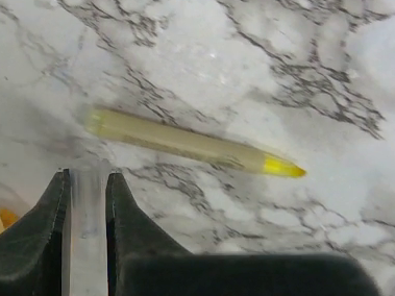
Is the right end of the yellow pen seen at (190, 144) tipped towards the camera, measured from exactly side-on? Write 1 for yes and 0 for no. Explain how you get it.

Ends: right (304, 173); left (86, 118)
Axis, left to right (right, down, forward): [0.87, 0.22, 0.43]
Result: 0

